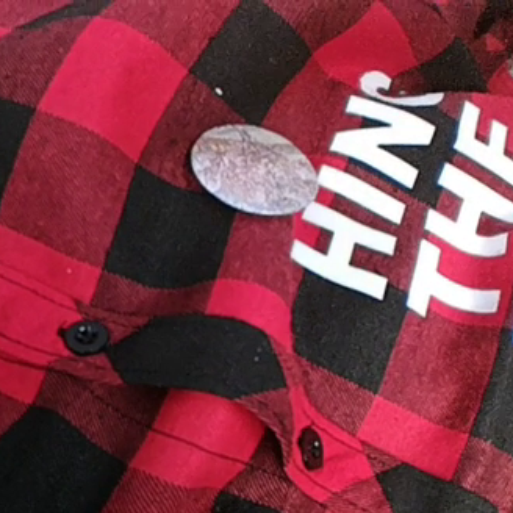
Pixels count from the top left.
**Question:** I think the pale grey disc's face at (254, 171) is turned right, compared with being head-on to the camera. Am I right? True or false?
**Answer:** true

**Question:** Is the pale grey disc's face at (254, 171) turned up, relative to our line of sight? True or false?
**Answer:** true

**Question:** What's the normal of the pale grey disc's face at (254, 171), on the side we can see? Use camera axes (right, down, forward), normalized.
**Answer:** (0.25, -0.55, -0.79)

